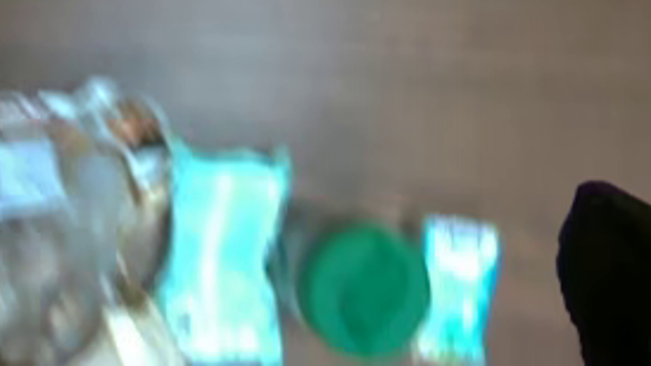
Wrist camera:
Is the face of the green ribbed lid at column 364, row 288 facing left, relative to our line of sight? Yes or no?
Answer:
No.
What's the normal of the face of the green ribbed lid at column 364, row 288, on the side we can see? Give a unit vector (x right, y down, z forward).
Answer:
(0.25, 0.04, -0.97)
